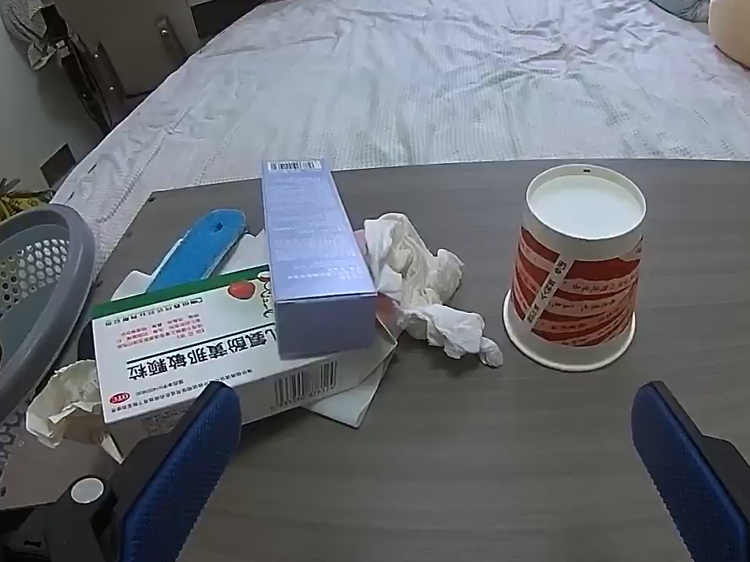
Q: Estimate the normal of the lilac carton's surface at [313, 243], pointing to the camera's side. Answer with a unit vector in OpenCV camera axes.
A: [0.08, -0.81, -0.58]
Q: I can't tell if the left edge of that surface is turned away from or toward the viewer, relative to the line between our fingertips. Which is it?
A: Toward.
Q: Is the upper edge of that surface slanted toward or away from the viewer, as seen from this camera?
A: Away.
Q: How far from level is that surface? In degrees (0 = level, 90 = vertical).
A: 19°.
